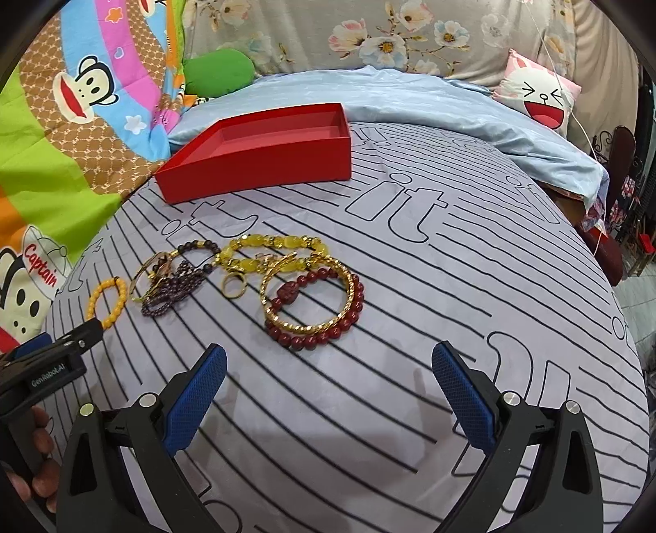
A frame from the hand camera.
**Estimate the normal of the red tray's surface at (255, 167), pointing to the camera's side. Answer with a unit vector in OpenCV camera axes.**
x=-0.01, y=0.75, z=-0.66

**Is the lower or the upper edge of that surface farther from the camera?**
The lower edge.

